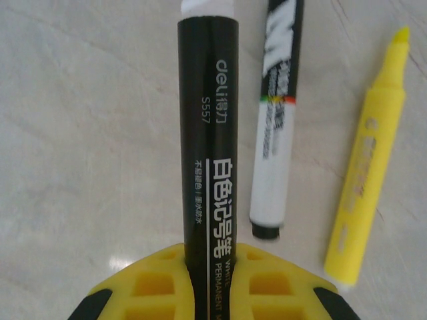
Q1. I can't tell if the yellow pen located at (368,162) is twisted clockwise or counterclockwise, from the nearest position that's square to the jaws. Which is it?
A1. Clockwise.

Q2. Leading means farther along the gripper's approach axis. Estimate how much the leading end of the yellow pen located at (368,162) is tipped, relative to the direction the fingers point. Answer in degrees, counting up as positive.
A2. 73

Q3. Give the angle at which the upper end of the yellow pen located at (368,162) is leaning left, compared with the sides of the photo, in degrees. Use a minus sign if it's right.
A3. -14

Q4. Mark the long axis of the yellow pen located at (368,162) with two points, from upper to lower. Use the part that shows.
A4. (402,27) and (338,284)

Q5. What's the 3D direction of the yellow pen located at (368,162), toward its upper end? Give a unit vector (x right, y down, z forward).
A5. (0.15, -0.98, -0.15)

